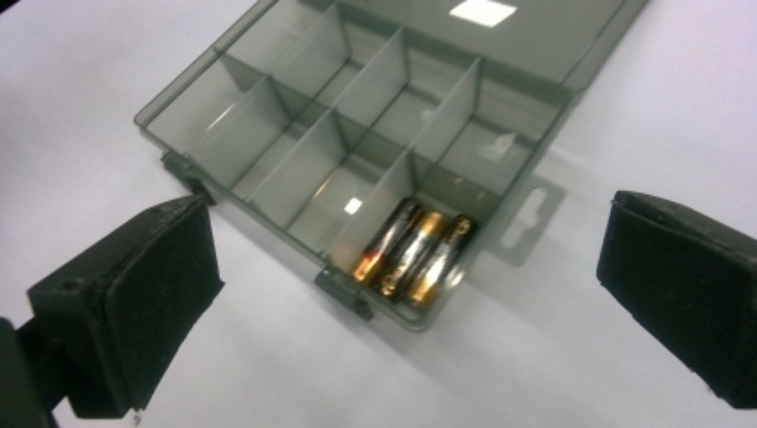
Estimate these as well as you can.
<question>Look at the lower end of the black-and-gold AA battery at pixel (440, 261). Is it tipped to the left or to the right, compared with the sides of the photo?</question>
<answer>To the left</answer>
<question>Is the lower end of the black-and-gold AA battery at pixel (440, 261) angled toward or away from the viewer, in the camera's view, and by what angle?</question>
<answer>Toward the viewer by 17°</answer>
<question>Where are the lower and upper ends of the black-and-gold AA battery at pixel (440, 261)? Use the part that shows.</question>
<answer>(412, 305) and (468, 217)</answer>
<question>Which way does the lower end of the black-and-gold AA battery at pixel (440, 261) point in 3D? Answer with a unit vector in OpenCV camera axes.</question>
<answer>x=-0.56, y=0.77, z=-0.30</answer>
